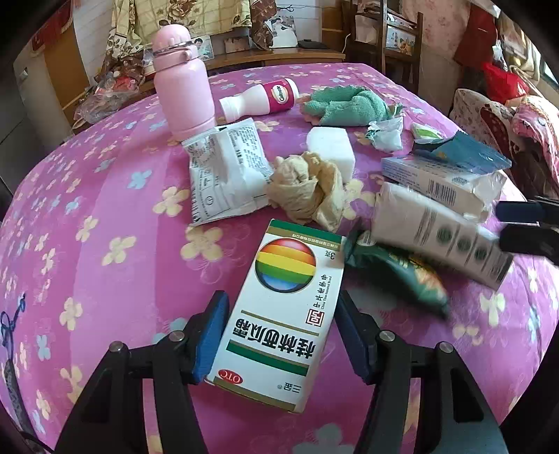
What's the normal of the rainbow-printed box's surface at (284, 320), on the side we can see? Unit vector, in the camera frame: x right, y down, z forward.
x=-0.03, y=-0.61, z=-0.79
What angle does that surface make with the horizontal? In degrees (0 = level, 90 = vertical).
2°
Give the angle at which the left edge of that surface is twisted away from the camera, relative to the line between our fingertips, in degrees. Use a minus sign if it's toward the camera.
3
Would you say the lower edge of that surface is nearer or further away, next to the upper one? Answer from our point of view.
nearer
